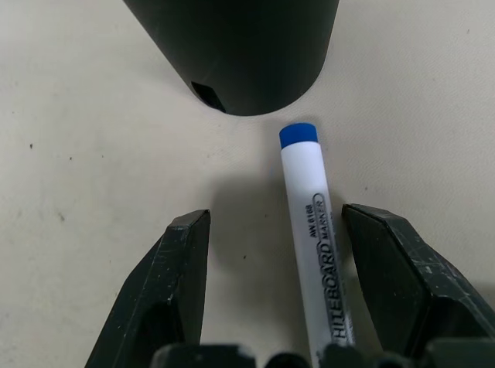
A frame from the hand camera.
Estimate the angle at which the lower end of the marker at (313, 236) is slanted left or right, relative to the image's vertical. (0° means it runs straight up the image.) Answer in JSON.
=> {"direction": "right", "degrees": 9}
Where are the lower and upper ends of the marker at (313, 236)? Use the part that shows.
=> (333, 366) and (296, 123)
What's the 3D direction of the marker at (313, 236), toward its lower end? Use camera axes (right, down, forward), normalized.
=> [0.09, 0.95, -0.31]
